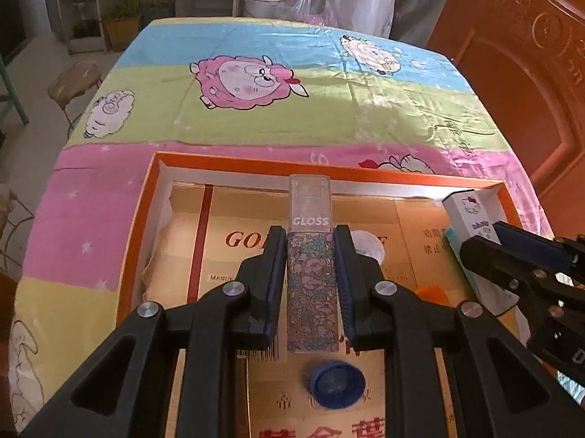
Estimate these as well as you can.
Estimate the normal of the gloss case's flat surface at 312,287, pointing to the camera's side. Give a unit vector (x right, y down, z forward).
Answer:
x=0.02, y=-0.40, z=-0.92
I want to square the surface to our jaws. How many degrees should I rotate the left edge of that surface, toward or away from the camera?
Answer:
turn it 4 degrees away from the camera
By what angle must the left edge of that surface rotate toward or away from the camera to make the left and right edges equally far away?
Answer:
turn it 5 degrees away from the camera
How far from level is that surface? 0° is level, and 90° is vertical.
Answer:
8 degrees
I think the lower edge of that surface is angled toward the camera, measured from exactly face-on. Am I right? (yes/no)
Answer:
yes
